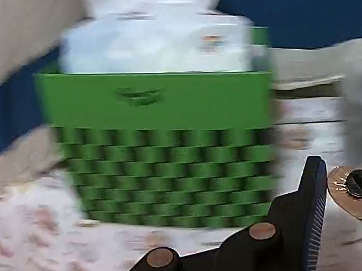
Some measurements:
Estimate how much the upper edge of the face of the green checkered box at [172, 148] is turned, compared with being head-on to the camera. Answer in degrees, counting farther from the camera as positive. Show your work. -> Normal (right, down, forward): [-0.19, 0.51, -0.84]
Result: -34
